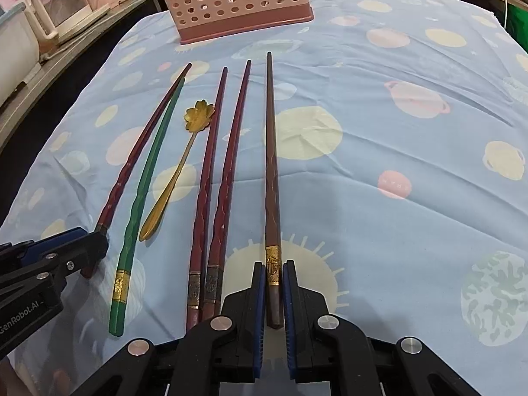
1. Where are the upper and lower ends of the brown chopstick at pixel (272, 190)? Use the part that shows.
(269, 52) and (275, 329)
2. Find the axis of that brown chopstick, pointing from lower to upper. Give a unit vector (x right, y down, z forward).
x=0.00, y=-0.83, z=0.55
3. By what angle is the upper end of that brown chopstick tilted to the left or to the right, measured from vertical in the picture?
left by 1°
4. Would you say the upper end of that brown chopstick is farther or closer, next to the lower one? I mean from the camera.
farther
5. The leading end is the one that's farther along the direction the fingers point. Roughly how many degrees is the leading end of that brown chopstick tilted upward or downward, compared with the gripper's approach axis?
up by 43°
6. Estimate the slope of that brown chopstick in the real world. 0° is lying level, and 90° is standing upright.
1°
